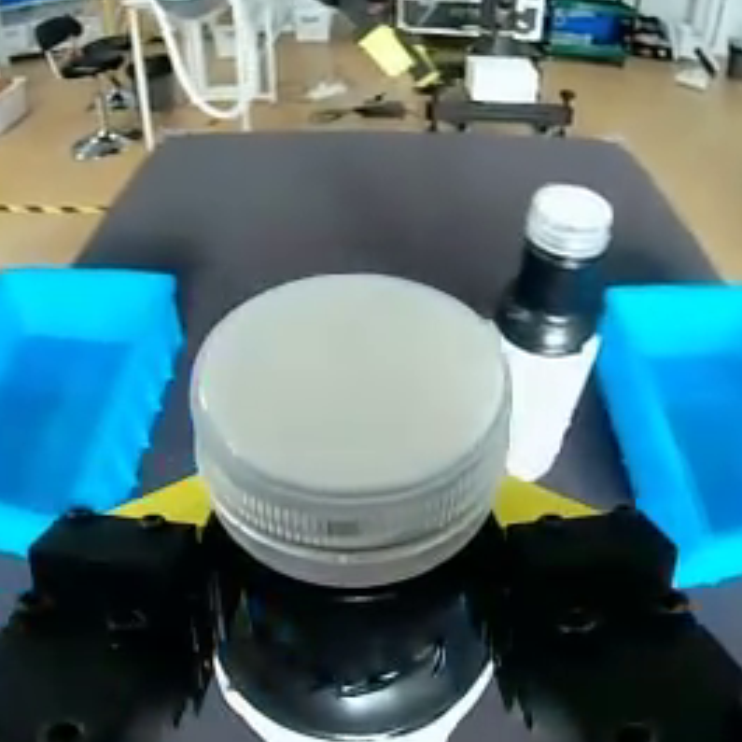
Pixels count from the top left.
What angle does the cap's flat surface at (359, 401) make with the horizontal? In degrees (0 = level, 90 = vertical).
3°.

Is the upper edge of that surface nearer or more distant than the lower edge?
More distant.

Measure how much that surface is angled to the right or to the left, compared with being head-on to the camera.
Right by 1°.

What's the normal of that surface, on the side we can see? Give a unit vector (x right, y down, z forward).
(0.02, -0.65, -0.76)

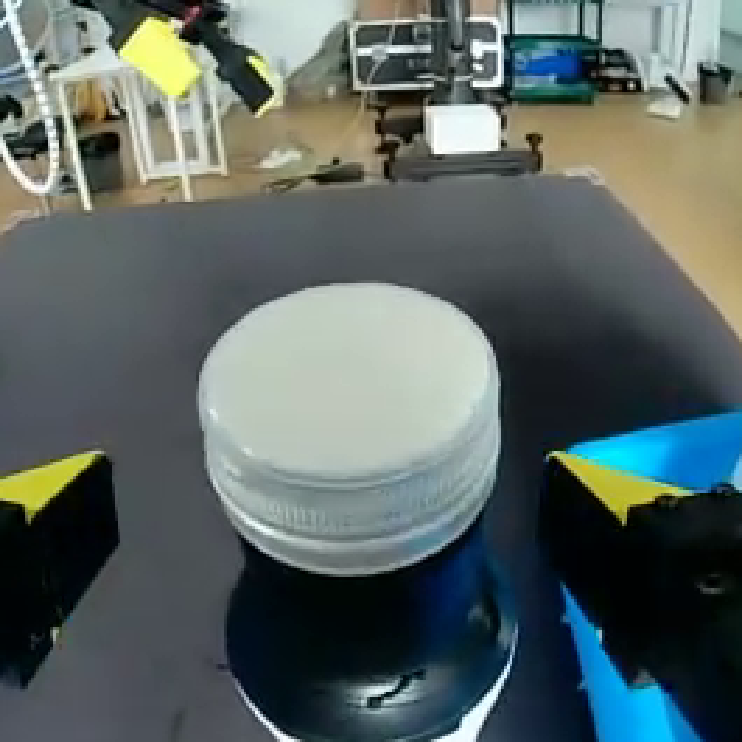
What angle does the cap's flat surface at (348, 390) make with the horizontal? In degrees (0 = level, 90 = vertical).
5°.

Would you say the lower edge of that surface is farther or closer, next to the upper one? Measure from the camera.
Closer.

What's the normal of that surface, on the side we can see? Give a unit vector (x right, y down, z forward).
(-0.07, -0.71, -0.70)

